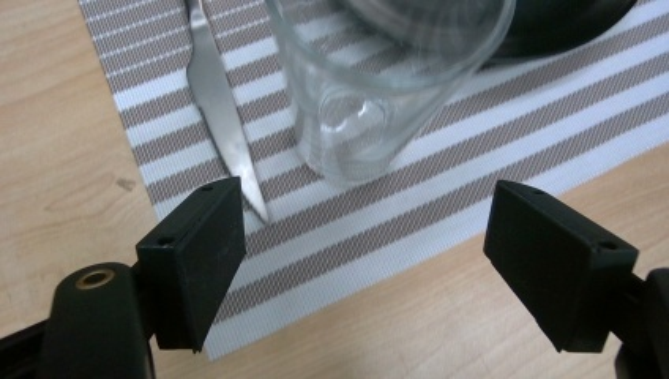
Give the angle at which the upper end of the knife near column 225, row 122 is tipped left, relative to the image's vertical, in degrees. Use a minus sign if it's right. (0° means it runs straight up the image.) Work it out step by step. Ends: upper column 184, row 1; lower column 259, row 226
Result: 18
